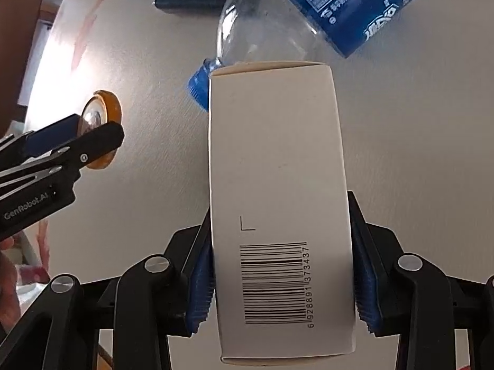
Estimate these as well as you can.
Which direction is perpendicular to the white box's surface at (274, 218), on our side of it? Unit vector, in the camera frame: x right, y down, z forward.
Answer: (-0.15, -0.08, -0.99)
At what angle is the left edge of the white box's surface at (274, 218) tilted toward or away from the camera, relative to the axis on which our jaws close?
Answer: 2° away.
